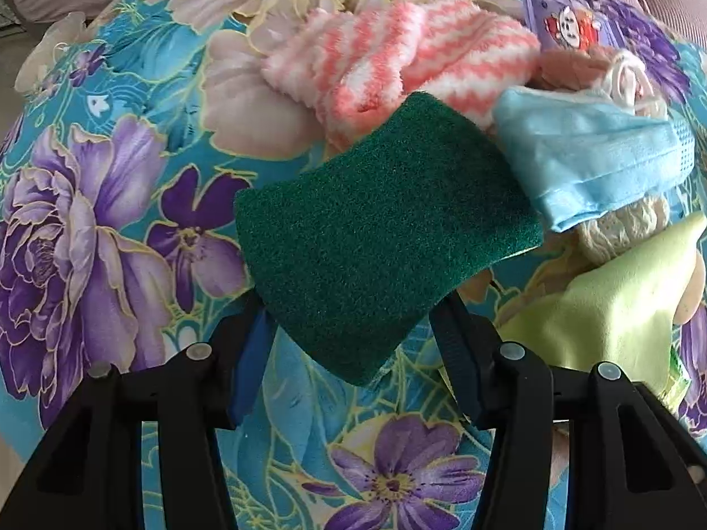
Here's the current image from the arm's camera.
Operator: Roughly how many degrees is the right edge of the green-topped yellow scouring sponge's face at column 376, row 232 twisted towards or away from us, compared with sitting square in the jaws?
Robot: 2° towards.
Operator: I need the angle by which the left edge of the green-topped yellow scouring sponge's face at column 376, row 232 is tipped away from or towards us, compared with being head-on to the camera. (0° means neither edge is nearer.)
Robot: 3° towards.
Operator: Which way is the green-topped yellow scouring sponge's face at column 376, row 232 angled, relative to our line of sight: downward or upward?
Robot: Up.
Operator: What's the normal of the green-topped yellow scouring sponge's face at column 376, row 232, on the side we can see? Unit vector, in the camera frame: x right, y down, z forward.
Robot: [-0.01, -0.15, -0.99]
